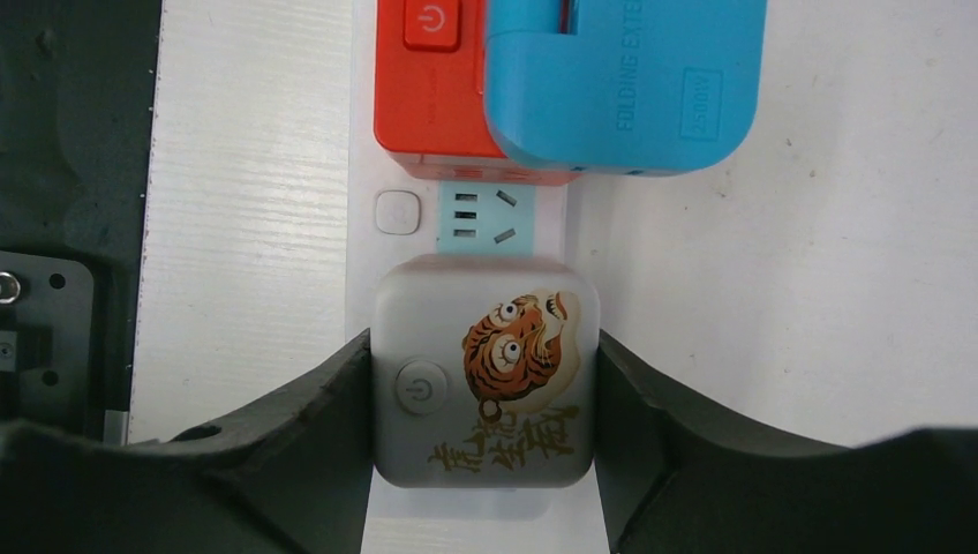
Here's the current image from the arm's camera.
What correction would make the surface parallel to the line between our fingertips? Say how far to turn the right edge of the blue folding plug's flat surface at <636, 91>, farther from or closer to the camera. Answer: Turn it 4 deg closer to the camera.
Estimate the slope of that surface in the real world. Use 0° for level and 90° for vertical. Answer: 4 deg.
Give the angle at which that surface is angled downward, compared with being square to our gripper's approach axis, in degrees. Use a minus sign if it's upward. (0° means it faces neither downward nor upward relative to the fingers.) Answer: -43
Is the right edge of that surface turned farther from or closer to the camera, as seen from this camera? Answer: Farther from the camera.
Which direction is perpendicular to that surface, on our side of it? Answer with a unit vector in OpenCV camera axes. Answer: (0.07, 0.12, -0.99)
